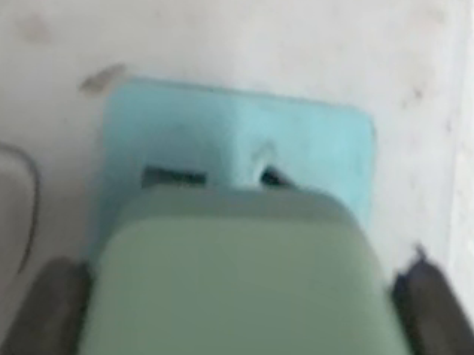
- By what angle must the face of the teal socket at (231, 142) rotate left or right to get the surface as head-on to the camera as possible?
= turn it 5 degrees left
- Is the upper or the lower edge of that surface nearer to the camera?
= upper
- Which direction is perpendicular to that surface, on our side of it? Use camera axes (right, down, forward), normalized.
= x=0.09, y=0.21, z=-0.97
